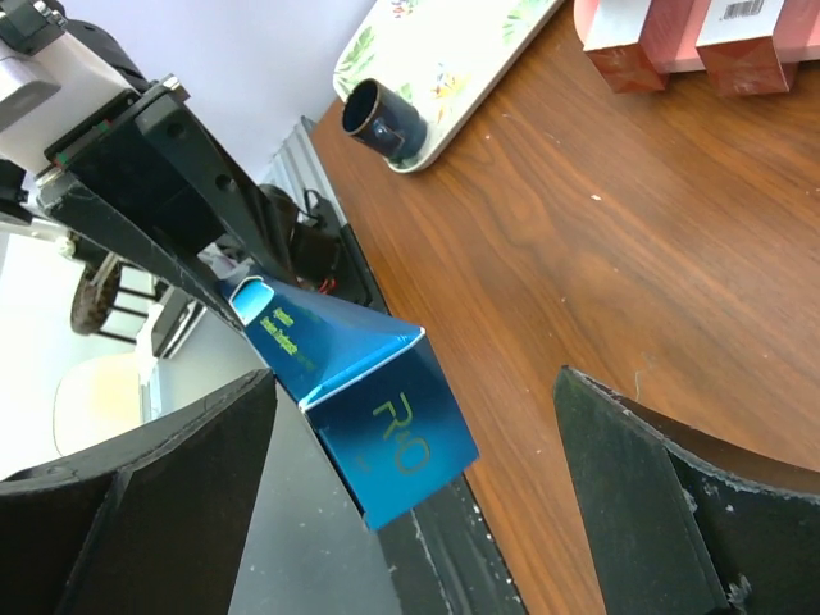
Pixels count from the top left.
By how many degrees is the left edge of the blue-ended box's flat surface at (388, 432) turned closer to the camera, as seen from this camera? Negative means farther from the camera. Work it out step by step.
Normal (right, down, forward): (0.42, 0.21, -0.88)
Result: 25

